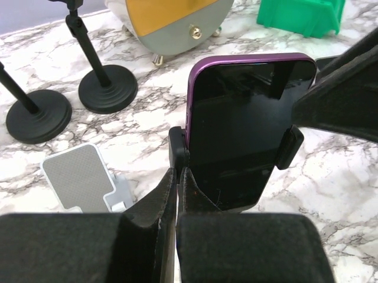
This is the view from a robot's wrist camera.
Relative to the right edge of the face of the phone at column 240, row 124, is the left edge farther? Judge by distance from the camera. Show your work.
Normal (right, down, forward): (0.22, 0.66, -0.71)
Result: No.

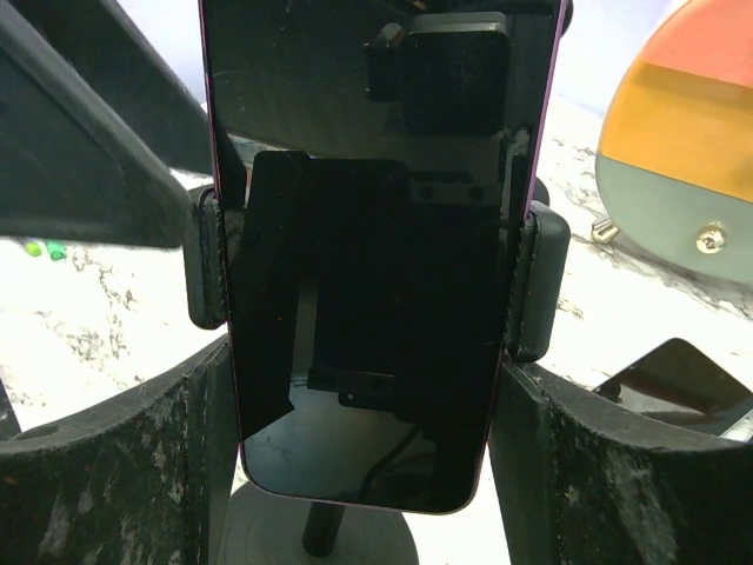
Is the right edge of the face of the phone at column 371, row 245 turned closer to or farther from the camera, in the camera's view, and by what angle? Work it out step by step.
Normal (right, down, forward): (-0.08, 0.37, -0.93)
Result: Closer to the camera by 6°.

